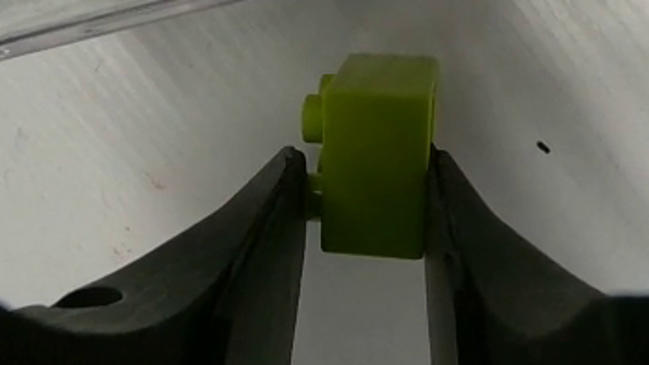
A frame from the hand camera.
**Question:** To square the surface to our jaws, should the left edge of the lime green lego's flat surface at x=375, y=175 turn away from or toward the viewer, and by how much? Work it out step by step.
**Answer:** Normal (right, down, forward): [-0.23, 0.35, -0.91]
Line between the fingertips: [1.00, 0.01, -0.10]
Result: Turn it 8° toward the viewer.

